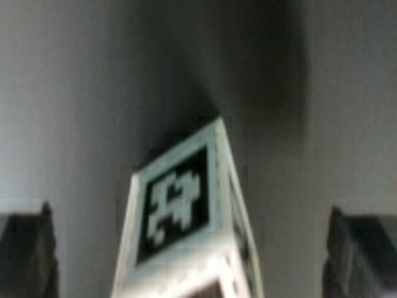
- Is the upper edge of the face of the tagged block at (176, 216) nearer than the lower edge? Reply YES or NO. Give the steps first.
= Normal (right, down, forward): x=-0.38, y=-0.80, z=-0.47
Result: NO
